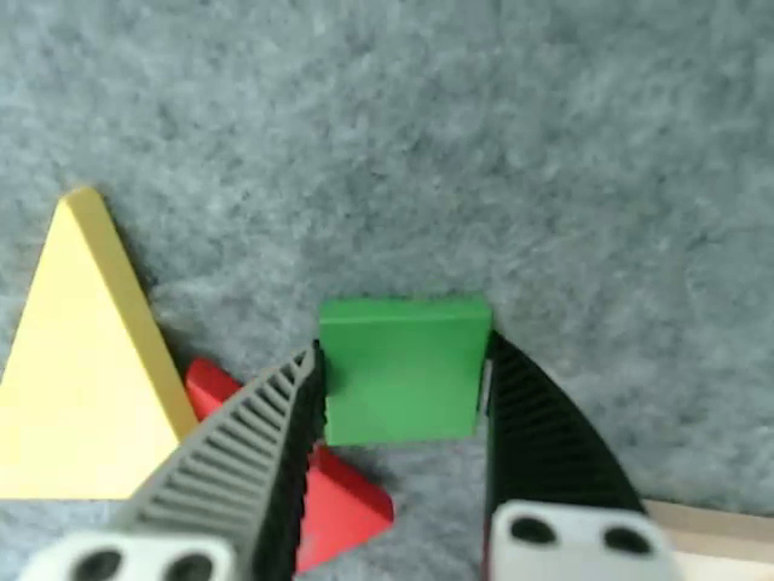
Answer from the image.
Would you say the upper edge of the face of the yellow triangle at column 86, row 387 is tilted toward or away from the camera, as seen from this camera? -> toward
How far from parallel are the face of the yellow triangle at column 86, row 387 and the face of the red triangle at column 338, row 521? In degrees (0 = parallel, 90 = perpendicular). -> 6 degrees
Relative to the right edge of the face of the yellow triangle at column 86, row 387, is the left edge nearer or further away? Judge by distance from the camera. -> further away
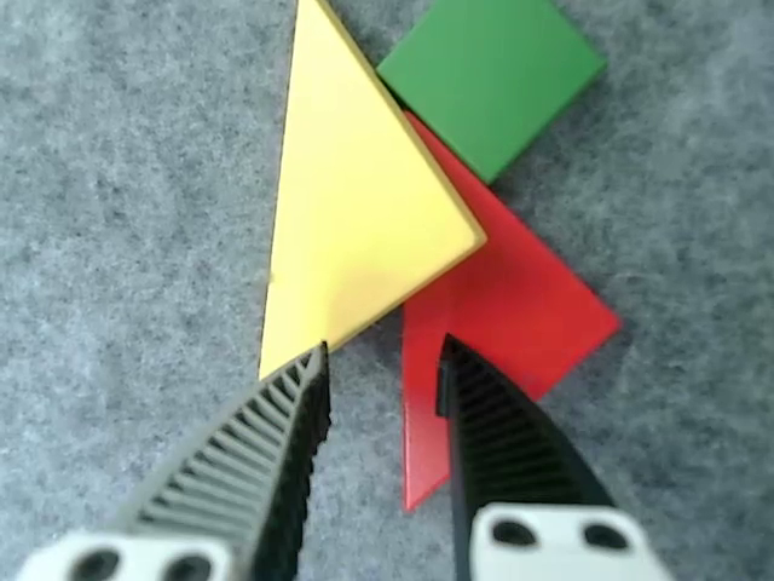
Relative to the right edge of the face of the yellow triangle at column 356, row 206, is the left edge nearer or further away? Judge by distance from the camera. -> further away
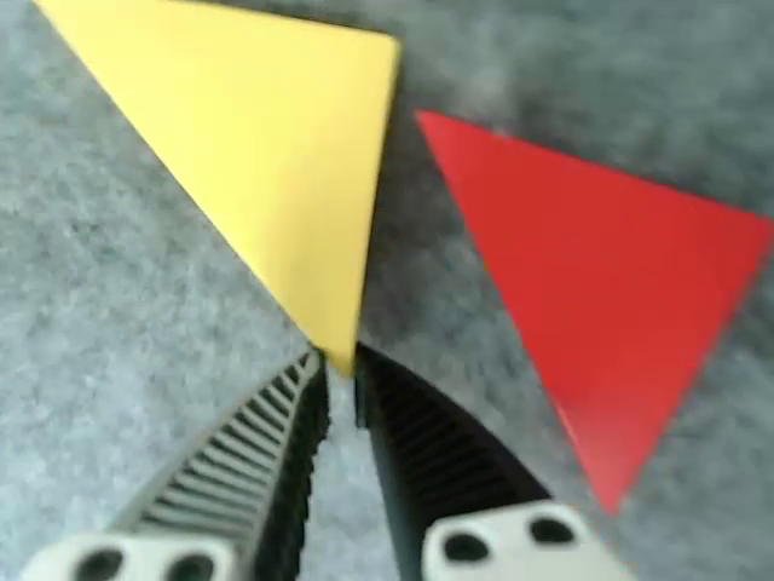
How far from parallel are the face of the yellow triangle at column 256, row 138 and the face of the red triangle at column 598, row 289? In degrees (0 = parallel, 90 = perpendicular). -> 3 degrees
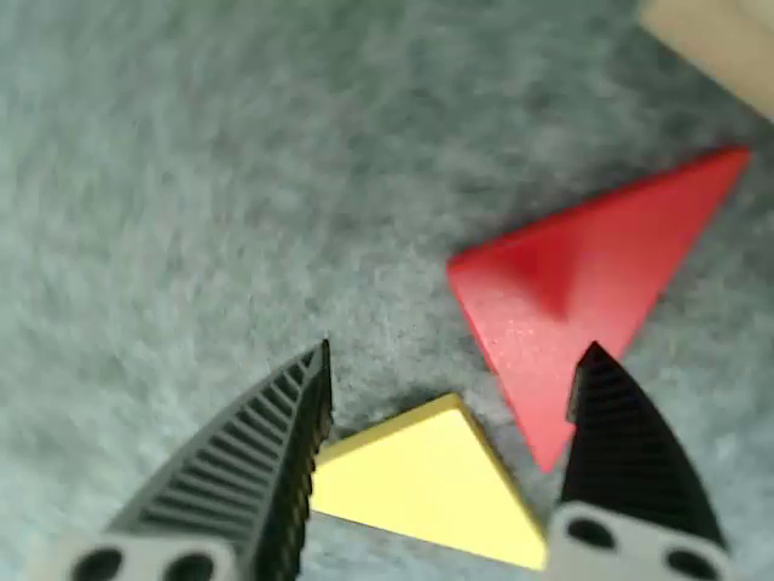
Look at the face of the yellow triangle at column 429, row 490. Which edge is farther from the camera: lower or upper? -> lower
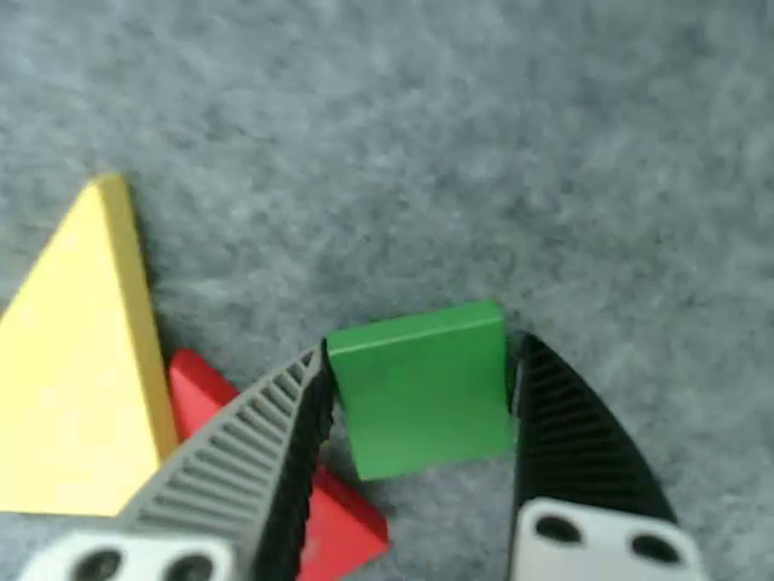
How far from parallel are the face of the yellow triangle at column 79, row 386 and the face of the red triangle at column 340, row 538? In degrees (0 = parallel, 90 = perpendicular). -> 9 degrees
